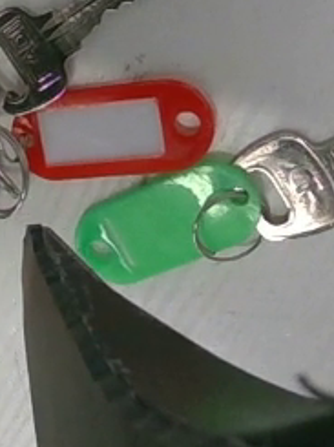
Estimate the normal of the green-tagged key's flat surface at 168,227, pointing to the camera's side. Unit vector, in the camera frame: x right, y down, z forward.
x=-0.22, y=0.42, z=-0.88

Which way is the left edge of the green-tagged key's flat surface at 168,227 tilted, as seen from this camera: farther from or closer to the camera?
Farther from the camera.

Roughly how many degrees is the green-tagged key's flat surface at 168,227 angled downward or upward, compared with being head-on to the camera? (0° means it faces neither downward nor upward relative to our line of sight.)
26 degrees downward.

